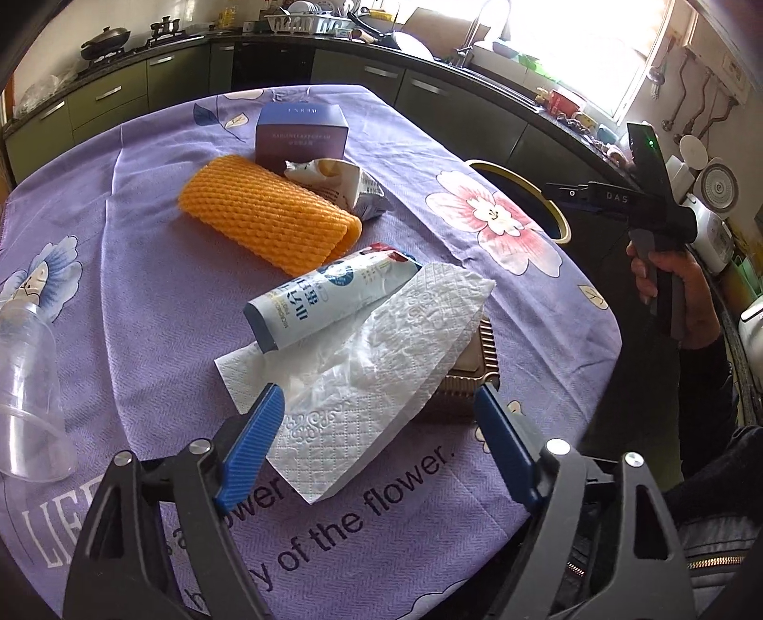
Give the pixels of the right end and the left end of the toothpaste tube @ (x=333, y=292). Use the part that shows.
(x=415, y=253) and (x=253, y=334)
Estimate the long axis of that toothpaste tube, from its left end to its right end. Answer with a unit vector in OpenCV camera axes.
x=0.60, y=-0.39, z=0.70
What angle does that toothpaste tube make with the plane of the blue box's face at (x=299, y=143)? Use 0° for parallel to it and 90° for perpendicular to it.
34°.
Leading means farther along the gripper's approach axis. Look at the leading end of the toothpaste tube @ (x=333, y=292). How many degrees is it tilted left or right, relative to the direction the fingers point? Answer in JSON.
{"direction": "right", "degrees": 39}
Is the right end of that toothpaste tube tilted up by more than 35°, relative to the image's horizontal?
No.
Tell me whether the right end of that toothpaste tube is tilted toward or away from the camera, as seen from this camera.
Away.
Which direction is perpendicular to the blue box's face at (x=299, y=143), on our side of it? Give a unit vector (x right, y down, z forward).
x=0.25, y=0.76, z=-0.60
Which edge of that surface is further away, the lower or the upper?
Lower.
